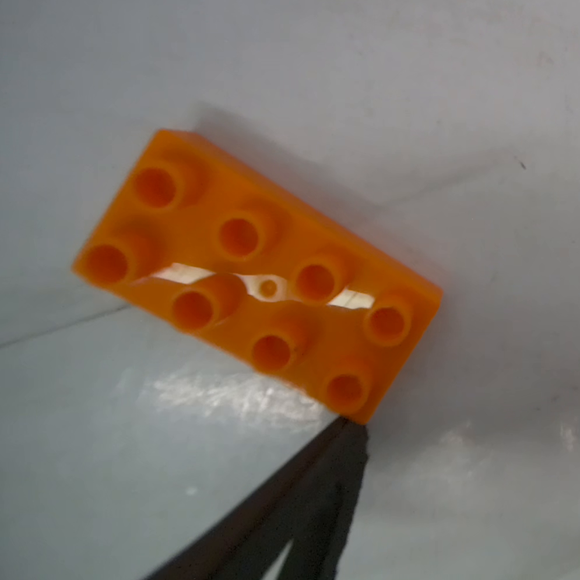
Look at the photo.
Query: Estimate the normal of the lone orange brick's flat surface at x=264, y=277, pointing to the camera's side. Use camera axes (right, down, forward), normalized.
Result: [-0.38, 0.22, -0.90]
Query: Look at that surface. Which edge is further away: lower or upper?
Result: Lower
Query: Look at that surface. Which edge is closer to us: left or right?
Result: Right
